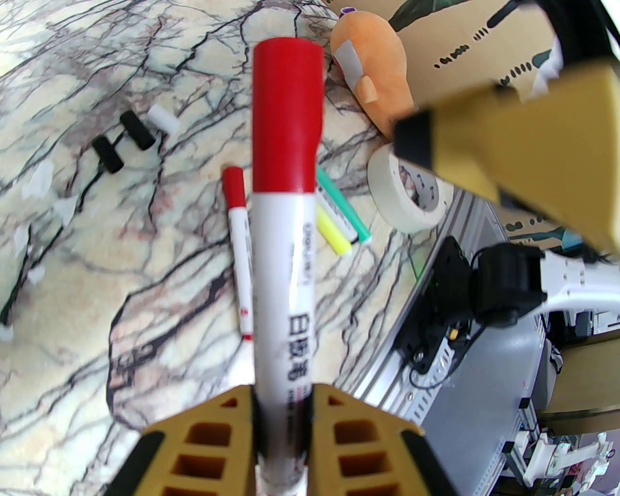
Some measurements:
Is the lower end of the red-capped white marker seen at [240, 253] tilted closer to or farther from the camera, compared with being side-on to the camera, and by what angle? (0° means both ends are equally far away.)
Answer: closer by 7°
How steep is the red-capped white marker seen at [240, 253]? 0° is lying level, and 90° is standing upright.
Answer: 4°
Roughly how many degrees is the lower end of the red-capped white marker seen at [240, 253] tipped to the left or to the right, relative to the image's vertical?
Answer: right by 4°
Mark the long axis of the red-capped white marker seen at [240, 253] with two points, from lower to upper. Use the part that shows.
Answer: [248, 340] and [235, 165]
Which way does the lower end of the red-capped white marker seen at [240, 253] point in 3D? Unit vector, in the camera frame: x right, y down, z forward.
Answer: x=0.10, y=0.99, z=-0.11
